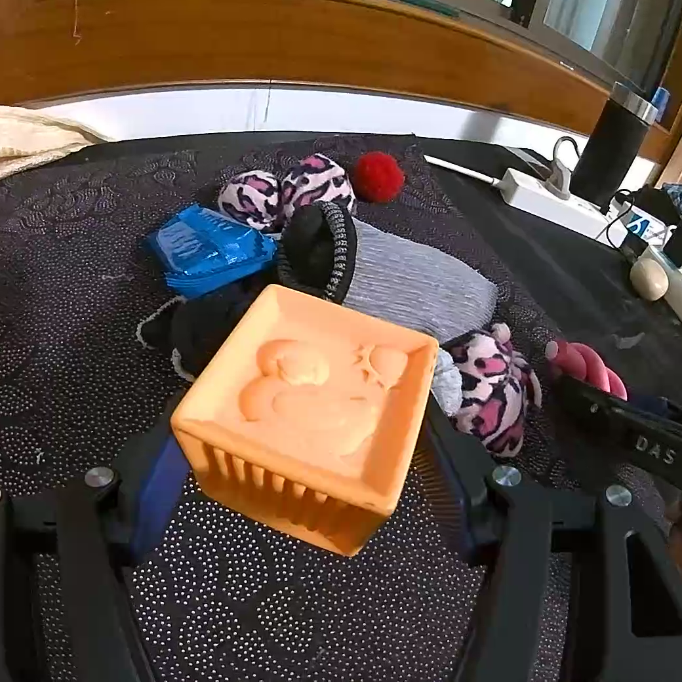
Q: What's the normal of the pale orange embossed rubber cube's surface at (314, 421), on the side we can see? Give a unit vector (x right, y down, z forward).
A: [0.14, -0.62, -0.77]
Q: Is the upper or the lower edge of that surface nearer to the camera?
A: The lower edge.
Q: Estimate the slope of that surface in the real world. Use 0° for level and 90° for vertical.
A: 6°.
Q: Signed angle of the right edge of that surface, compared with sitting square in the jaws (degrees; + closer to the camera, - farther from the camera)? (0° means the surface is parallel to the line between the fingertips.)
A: -3
